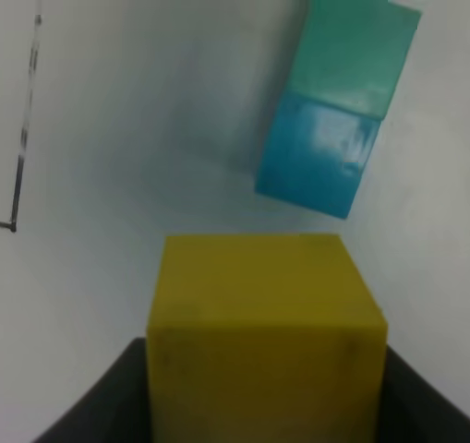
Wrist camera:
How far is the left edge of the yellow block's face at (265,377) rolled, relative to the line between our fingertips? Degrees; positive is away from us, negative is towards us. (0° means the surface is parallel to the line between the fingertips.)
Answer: -3
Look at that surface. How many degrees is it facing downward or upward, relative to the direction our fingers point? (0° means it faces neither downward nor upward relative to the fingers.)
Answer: Upward by 7 deg.
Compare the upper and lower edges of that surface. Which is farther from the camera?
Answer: The lower edge.
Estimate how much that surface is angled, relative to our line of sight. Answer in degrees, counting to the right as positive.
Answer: 6
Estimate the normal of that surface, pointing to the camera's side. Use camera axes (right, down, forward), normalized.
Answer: x=0.04, y=0.26, z=-0.96
